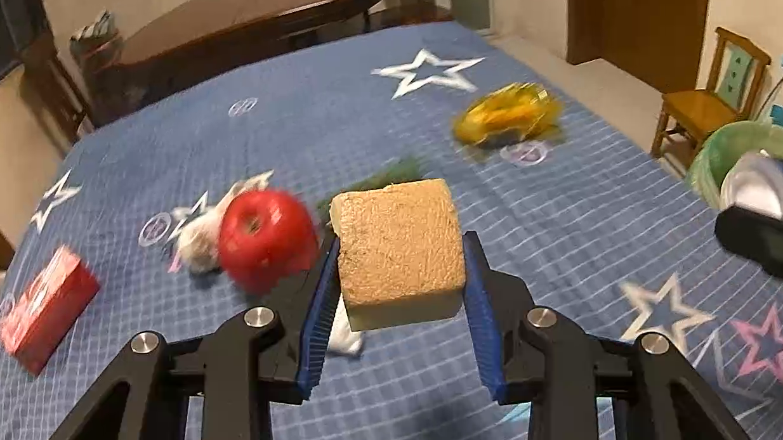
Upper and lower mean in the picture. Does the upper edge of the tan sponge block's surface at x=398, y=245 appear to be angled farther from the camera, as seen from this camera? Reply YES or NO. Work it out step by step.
Normal (right, down, forward): (-0.02, -0.44, -0.90)
Result: YES
